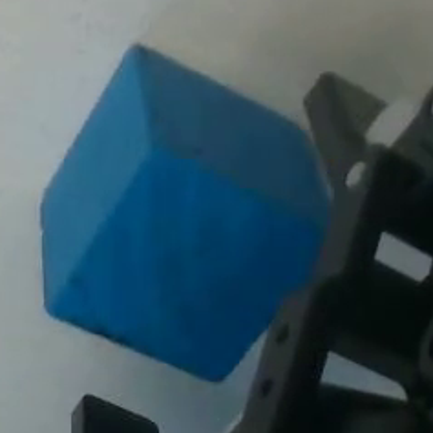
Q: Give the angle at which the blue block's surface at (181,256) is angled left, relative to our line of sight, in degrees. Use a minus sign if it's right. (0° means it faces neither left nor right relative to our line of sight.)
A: -6
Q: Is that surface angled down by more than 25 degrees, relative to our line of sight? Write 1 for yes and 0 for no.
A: 1
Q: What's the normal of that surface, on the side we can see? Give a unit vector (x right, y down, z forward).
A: x=0.11, y=0.53, z=-0.84
